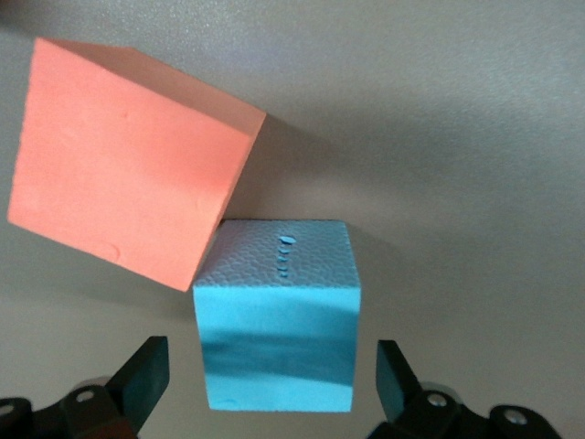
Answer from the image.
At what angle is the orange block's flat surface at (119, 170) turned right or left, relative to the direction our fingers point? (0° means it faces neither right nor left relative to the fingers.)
0 degrees
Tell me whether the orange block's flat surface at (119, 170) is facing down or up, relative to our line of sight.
down
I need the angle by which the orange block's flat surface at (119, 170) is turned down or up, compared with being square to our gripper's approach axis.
19 degrees down
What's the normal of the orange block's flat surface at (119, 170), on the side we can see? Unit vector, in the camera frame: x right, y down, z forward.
x=0.00, y=0.39, z=-0.92
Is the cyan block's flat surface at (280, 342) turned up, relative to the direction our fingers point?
no
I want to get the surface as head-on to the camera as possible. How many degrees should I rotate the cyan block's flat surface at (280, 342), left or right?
turn it 3 degrees right
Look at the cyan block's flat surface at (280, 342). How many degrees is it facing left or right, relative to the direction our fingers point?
1 degree left
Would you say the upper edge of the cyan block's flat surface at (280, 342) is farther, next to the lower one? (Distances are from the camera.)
no
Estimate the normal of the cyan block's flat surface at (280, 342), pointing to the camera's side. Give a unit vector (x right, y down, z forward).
x=-0.02, y=0.38, z=-0.93
